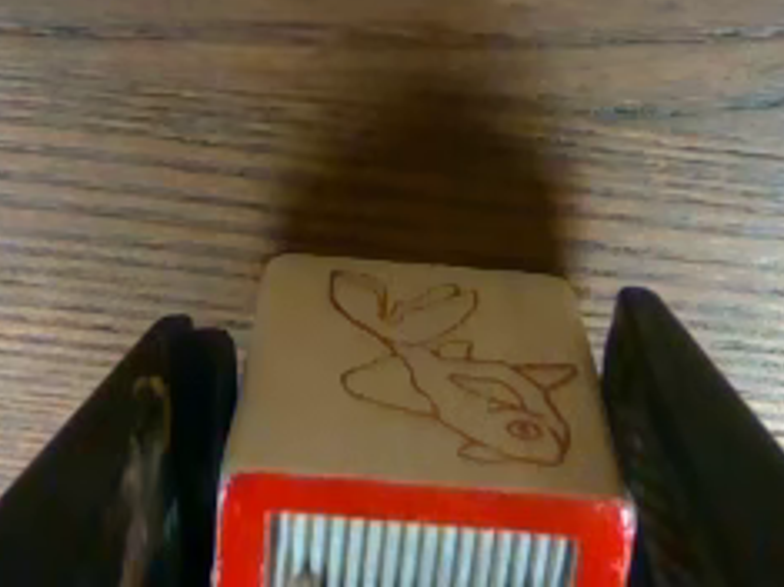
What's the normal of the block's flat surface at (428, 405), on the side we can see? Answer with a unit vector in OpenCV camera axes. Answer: x=0.08, y=-0.85, z=-0.51
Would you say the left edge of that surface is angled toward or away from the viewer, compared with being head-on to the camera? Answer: toward the viewer
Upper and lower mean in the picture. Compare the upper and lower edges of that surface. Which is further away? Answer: the upper edge
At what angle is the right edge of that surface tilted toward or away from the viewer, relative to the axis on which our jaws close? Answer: 4 degrees away from the viewer
